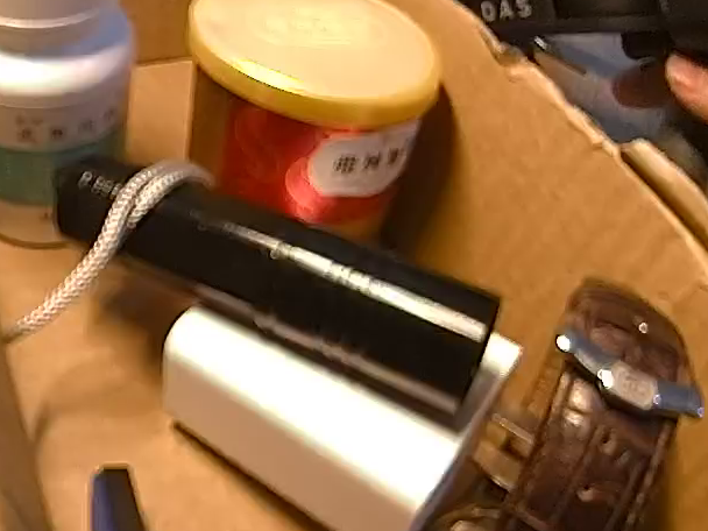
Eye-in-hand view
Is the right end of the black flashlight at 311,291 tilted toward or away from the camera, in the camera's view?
toward
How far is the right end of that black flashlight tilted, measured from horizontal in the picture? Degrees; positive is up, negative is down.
-26
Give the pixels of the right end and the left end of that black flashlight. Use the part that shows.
486,379 and 132,209
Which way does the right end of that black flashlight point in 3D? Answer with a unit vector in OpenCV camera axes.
(0.90, 0.39, -0.20)
